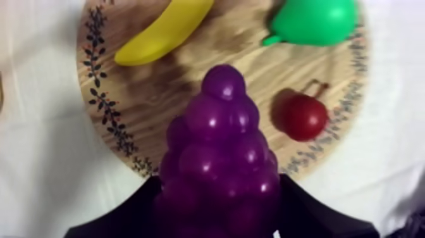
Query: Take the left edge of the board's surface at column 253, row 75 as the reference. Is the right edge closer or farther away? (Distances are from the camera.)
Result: farther away
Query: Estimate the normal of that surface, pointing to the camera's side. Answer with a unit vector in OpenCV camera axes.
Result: (0.08, 0.23, -0.97)
